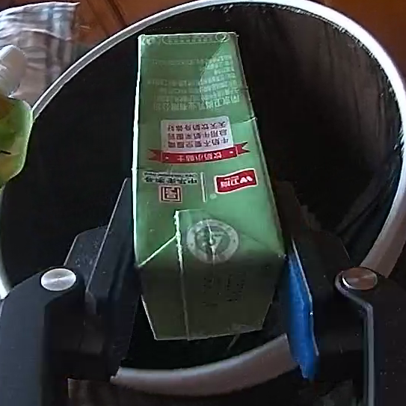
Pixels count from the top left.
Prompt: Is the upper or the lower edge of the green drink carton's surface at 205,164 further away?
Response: Upper.

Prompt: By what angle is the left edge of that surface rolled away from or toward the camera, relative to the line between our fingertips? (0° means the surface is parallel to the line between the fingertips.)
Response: Away by 2 deg.

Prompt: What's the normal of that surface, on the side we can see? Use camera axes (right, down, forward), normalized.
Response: x=-0.02, y=-0.59, z=-0.81

